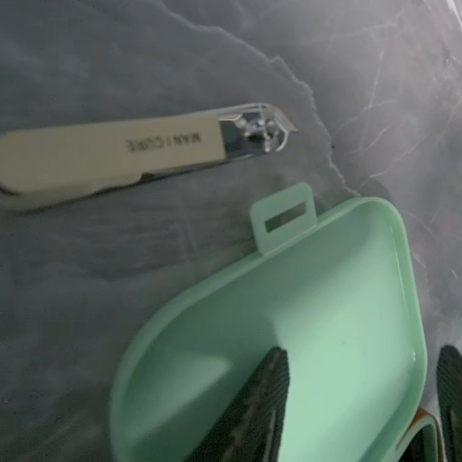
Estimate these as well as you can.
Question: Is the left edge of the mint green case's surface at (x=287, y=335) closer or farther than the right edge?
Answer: closer

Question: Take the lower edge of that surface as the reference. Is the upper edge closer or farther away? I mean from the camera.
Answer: closer

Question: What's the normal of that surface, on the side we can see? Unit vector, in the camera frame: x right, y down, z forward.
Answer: [0.40, 0.17, -0.90]

